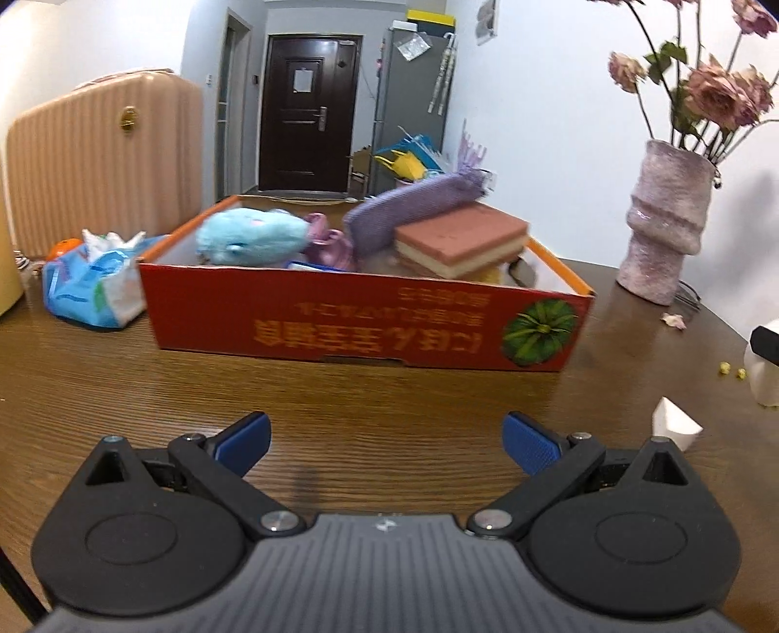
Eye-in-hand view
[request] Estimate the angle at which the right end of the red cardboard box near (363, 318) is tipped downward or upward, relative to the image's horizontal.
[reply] 2 deg down
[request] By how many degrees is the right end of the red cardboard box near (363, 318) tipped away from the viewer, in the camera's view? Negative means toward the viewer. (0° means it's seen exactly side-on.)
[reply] 5
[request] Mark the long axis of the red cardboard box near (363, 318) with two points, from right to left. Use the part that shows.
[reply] (592, 328) and (135, 310)
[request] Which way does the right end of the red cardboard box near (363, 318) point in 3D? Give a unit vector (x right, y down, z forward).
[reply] (0.99, 0.04, 0.12)
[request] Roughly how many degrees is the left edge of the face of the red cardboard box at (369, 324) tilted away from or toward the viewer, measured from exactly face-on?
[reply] 1 deg toward
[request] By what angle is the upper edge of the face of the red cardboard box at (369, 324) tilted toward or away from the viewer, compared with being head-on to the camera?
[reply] 34 deg toward
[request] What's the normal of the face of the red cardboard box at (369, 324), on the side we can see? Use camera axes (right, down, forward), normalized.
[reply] (0.05, 0.54, -0.84)
